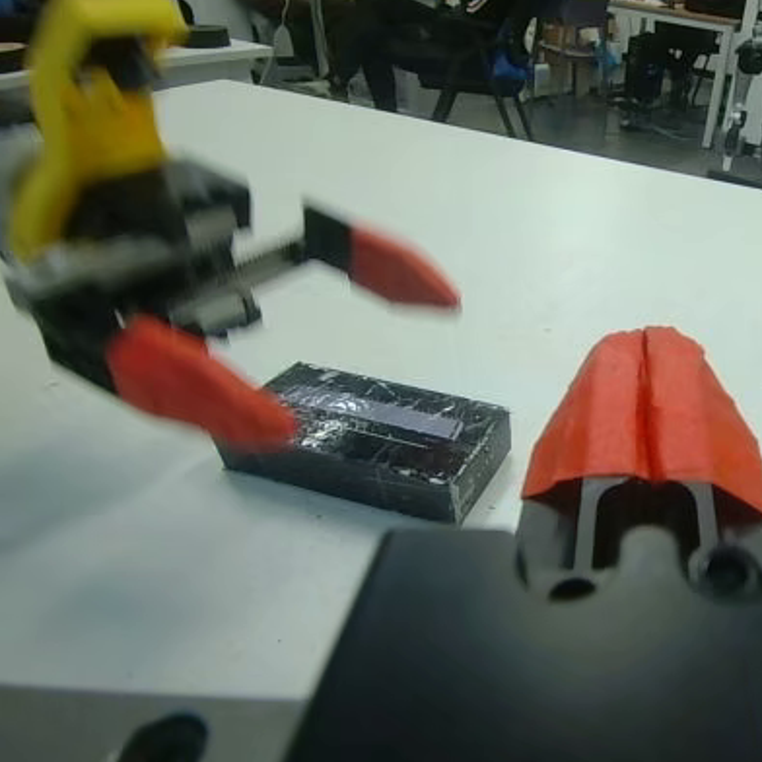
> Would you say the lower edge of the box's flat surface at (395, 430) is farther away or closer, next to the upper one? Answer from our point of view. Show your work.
Normal (right, down, forward): x=-0.15, y=-0.80, z=-0.58
Result: closer
